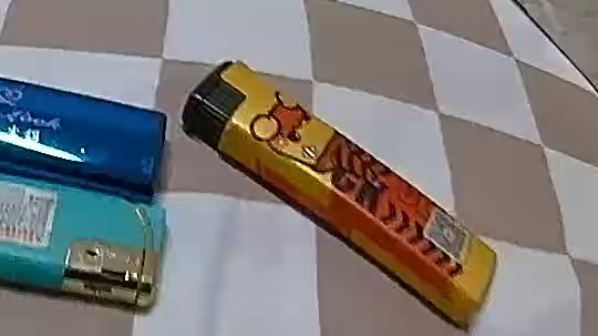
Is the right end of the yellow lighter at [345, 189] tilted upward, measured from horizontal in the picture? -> no
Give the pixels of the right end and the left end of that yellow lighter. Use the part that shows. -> [484, 305] and [198, 83]
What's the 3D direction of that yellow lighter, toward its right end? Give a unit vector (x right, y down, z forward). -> [0.81, 0.58, -0.05]
